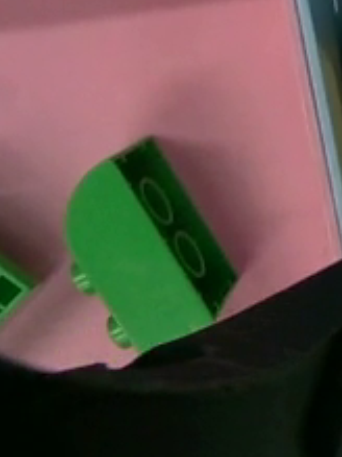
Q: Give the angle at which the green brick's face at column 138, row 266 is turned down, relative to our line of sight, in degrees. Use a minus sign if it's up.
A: 17
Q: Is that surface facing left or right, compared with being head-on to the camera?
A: left
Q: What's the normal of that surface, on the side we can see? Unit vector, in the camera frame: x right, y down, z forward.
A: (-0.23, 0.24, -0.94)
